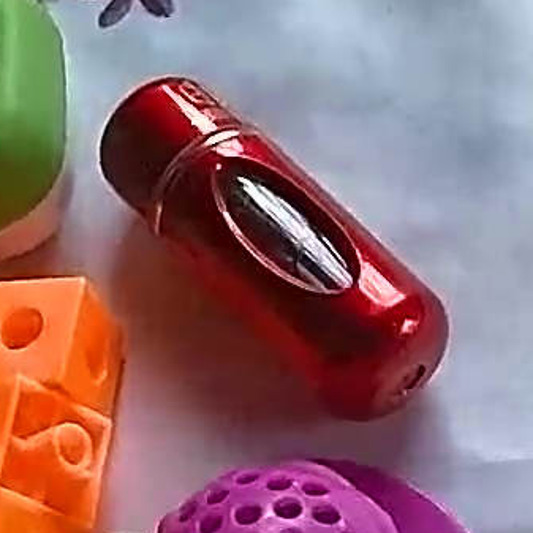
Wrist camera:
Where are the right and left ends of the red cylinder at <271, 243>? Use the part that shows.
<418, 387> and <124, 100>
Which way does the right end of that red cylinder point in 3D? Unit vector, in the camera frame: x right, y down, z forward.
(0.64, 0.64, -0.43)
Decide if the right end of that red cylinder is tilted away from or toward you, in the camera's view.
toward
